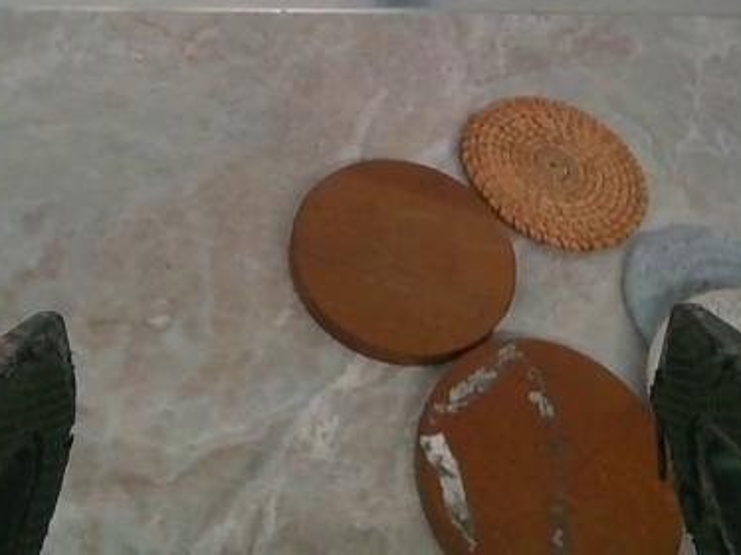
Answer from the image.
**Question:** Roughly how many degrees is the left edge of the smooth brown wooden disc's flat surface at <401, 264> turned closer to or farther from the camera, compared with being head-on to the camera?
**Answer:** closer by 15 degrees

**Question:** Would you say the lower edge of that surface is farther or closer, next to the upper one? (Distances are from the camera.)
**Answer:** closer

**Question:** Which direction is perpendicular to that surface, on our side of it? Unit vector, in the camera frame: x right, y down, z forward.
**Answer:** [0.18, -0.51, -0.84]

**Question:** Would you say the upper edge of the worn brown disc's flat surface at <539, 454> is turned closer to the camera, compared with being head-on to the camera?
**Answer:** no

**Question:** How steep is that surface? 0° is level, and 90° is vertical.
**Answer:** 1 degree

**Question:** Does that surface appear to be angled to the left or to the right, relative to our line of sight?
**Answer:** right

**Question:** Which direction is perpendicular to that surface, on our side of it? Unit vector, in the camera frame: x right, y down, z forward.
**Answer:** [0.19, -0.51, -0.84]

